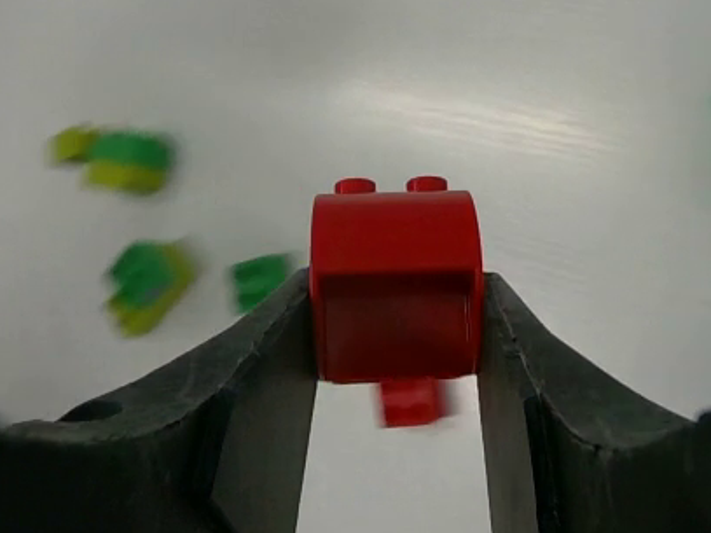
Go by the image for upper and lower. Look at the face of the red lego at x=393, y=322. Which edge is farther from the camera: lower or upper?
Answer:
lower
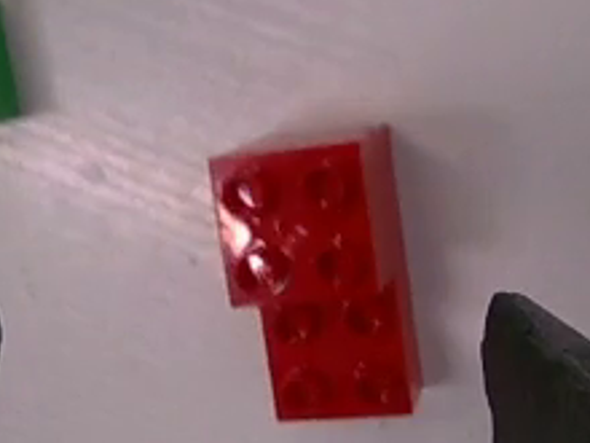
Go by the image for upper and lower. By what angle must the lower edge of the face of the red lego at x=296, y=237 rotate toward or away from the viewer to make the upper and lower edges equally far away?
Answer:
turn it toward the viewer by 9°
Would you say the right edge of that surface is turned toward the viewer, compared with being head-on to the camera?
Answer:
yes
